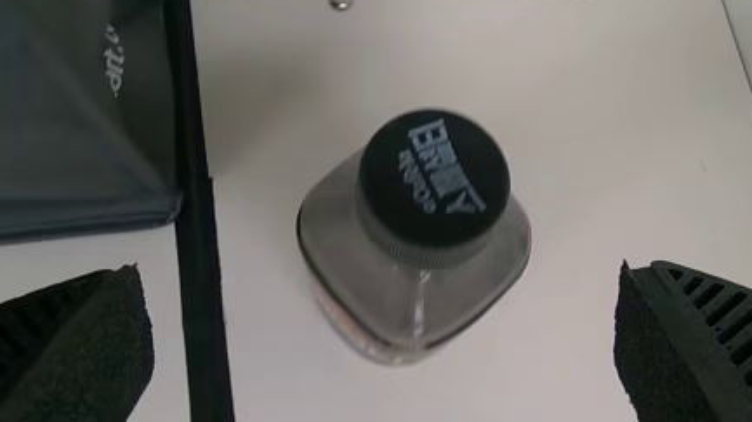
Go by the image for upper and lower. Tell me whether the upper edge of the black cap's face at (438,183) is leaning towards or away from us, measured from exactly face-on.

Away from us.

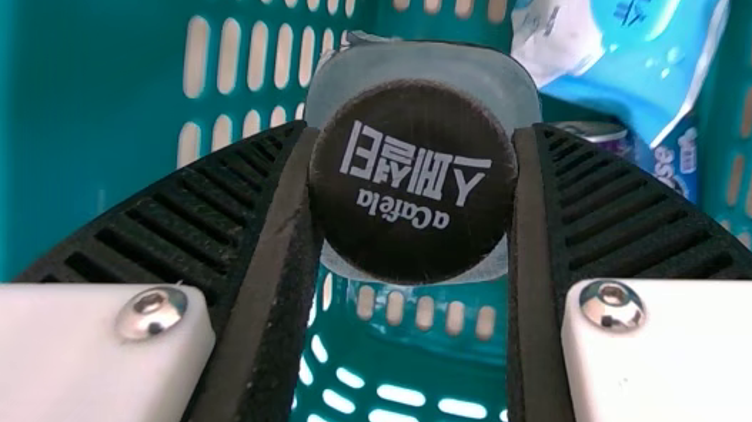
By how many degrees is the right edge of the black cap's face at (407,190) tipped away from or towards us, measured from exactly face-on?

Towards us by 4°.

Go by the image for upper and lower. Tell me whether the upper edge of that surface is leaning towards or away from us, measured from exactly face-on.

Towards us.

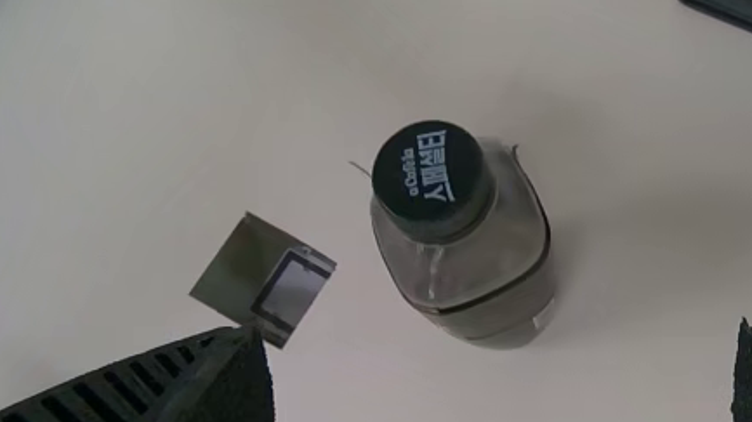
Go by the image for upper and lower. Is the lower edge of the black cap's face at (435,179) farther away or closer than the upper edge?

Closer.

